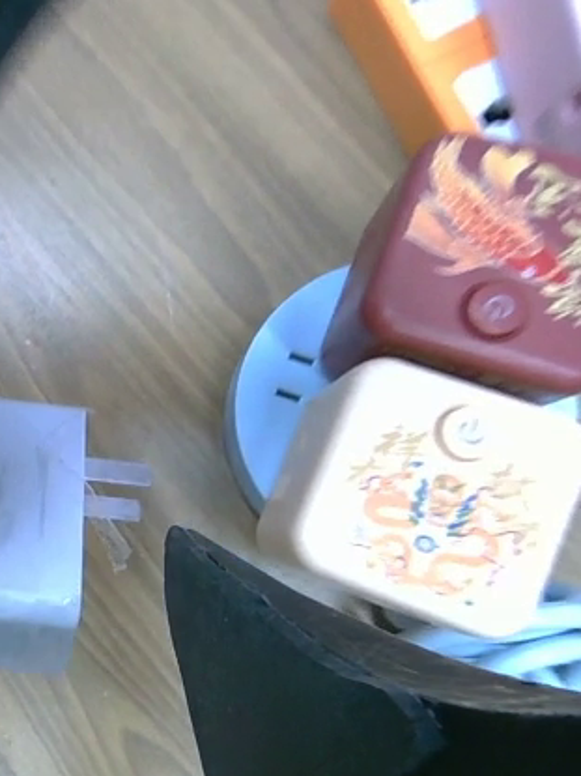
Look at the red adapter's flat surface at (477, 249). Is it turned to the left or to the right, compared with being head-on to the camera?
right

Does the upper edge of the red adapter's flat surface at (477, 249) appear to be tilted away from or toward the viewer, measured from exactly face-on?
away

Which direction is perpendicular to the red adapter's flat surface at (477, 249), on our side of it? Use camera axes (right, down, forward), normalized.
x=0.14, y=-0.21, z=-0.97

